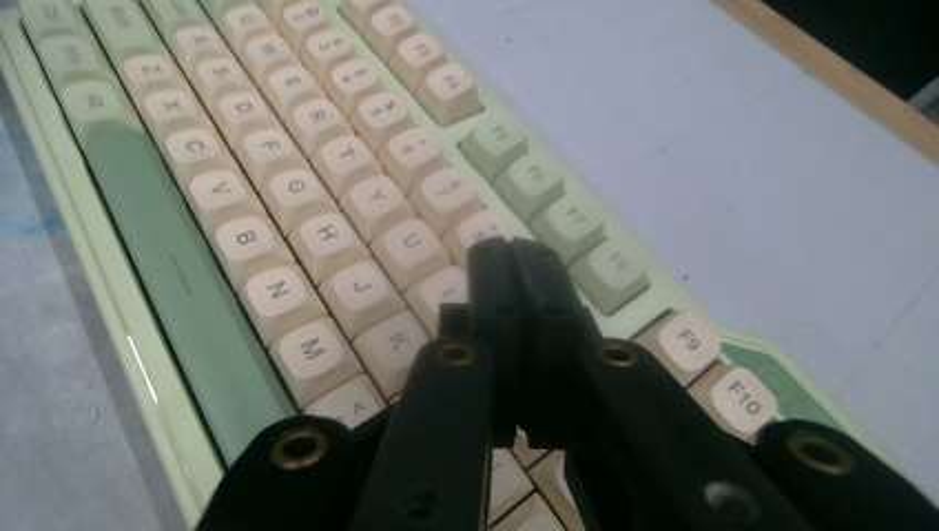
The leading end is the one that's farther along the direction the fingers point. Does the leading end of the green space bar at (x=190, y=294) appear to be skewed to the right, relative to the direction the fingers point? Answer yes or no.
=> no
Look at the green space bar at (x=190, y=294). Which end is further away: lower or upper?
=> the upper end
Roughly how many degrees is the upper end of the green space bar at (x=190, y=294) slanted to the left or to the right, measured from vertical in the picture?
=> 26 degrees to the left
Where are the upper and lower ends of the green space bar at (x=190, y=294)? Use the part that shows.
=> (x=110, y=129) and (x=264, y=442)
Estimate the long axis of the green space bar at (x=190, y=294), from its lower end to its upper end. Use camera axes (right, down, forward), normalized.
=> x=-0.58, y=-0.74, z=0.34
